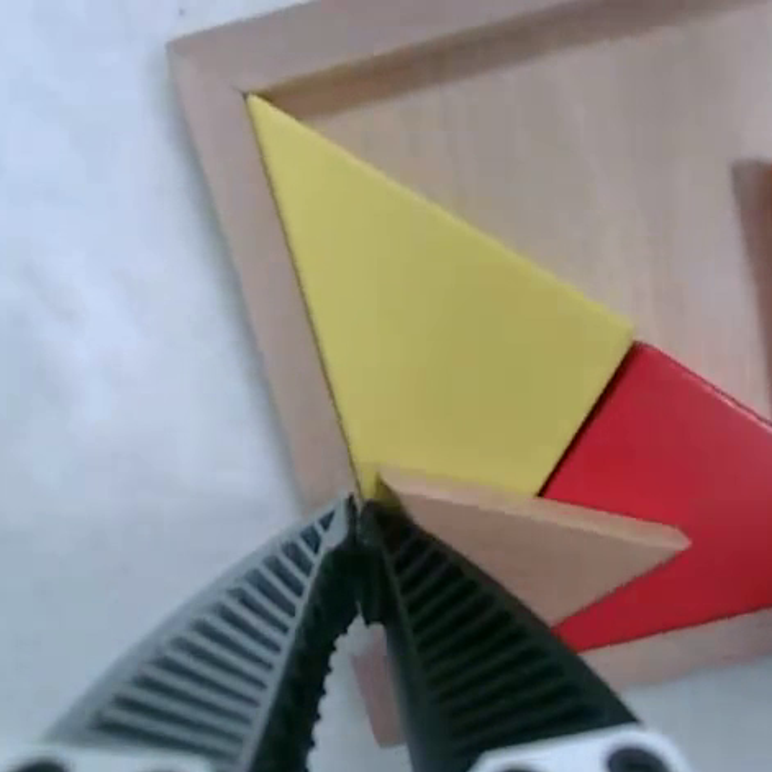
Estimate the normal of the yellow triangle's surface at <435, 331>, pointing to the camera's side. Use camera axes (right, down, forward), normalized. x=-0.01, y=0.17, z=-0.98
